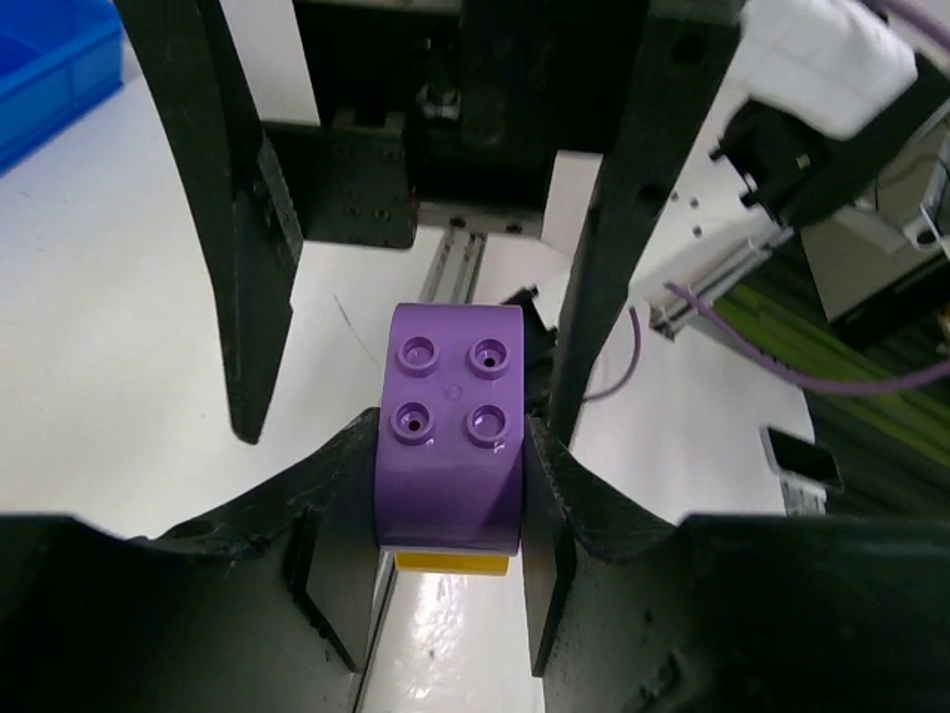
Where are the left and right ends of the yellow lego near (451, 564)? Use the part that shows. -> (393, 560) and (509, 567)
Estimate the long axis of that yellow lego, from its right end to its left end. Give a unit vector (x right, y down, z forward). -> x=-1.00, y=-0.03, z=0.07
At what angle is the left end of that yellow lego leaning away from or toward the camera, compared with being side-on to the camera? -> Away by 5 deg
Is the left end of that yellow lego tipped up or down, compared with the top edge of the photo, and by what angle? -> Up by 3 deg
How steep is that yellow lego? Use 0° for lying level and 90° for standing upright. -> 29 deg
